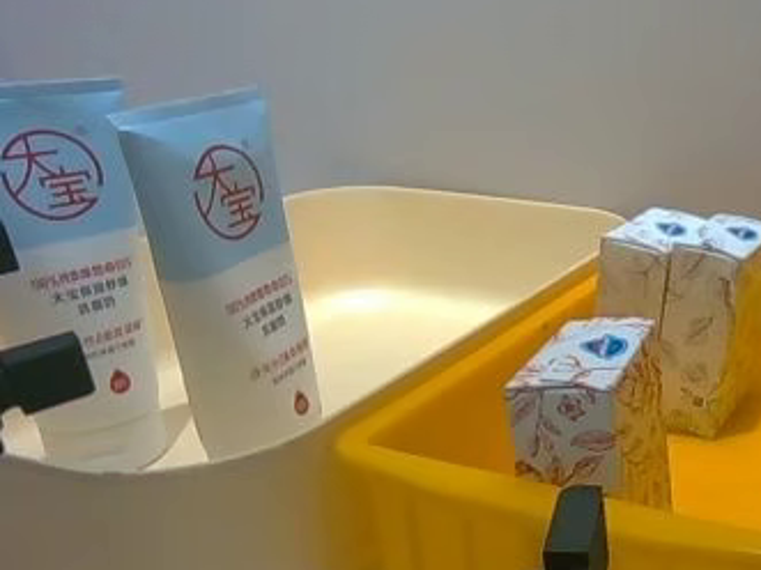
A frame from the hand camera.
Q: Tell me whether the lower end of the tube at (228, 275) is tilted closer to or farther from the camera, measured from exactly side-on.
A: farther
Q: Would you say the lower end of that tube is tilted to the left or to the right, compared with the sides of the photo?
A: right
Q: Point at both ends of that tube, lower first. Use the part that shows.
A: (275, 442) and (178, 96)
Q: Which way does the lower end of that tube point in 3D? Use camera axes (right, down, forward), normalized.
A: x=0.19, y=0.95, z=0.24
